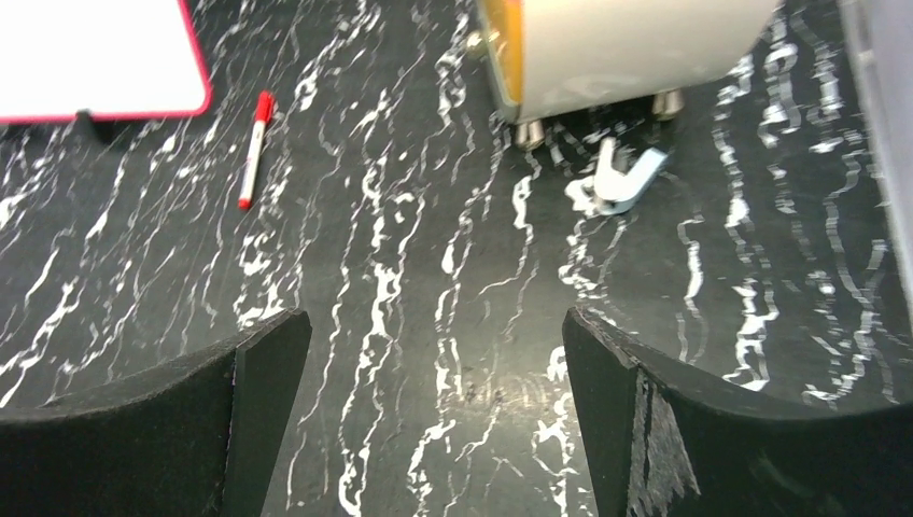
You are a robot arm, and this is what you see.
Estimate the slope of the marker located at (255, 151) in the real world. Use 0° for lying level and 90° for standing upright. 1°.
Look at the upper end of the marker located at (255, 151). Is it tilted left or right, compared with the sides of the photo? Right.
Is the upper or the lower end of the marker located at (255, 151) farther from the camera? The upper end.
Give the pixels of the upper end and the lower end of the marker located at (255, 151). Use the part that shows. (267, 92) and (242, 209)
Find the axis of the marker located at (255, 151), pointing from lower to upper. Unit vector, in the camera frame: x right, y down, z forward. (-0.01, -0.91, 0.42)
